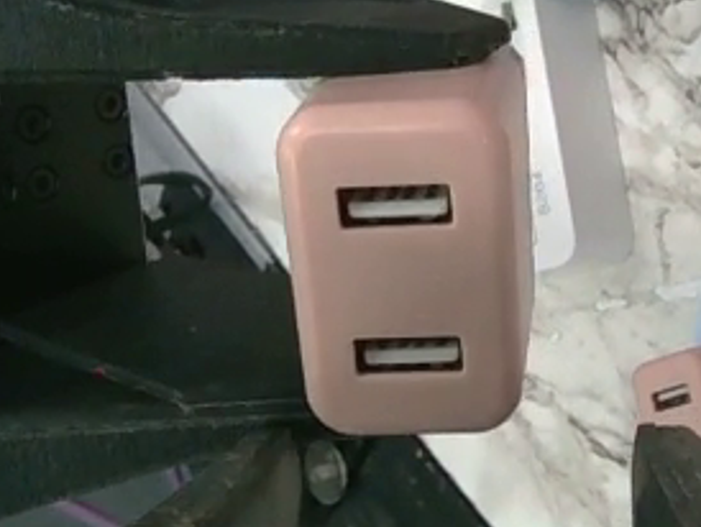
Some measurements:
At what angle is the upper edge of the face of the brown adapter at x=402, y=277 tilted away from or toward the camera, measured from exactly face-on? 21 deg toward.
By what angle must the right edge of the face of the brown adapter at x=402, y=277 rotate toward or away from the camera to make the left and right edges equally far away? Turn it 9 deg away from the camera.
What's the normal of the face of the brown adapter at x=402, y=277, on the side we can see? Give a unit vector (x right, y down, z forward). (-0.18, 0.35, -0.92)
